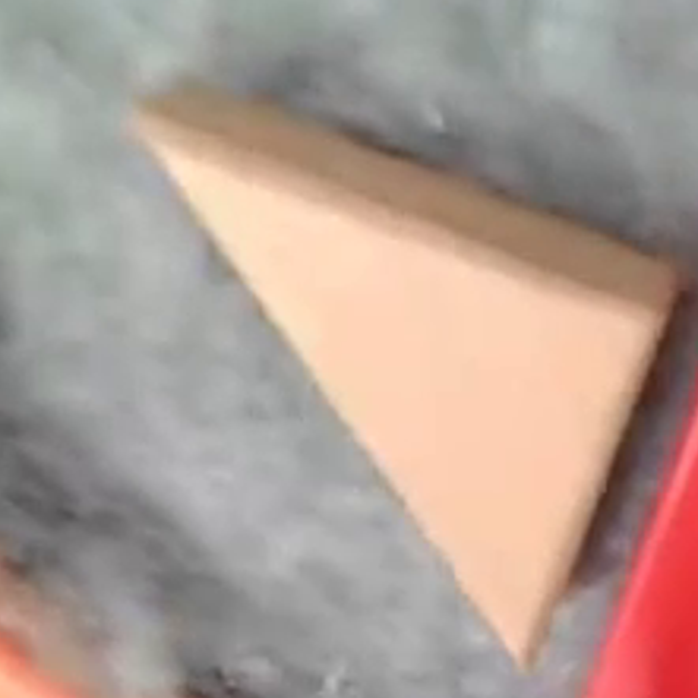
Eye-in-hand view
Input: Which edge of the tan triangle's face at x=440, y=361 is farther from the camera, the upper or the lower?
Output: the lower edge
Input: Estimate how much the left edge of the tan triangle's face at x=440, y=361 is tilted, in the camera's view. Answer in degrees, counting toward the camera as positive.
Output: -21
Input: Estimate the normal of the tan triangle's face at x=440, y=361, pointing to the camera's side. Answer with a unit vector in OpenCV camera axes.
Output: x=-0.37, y=0.47, z=-0.80
